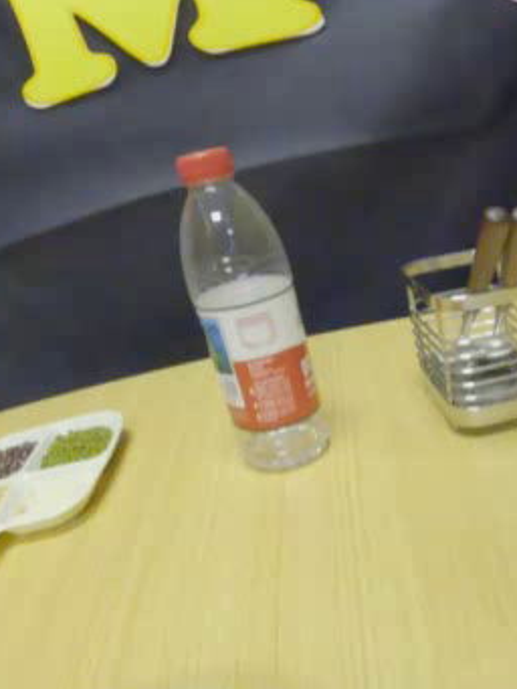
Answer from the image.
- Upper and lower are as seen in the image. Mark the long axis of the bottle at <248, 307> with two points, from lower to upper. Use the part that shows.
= <291, 468> and <203, 150>
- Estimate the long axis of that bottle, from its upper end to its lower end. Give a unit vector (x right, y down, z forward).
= (0.22, 0.95, 0.21)
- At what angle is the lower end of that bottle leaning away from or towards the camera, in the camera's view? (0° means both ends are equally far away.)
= Away by 9 deg
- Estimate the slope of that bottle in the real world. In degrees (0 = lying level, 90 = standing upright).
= 82 deg
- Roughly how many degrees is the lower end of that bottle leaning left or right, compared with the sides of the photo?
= Right by 16 deg
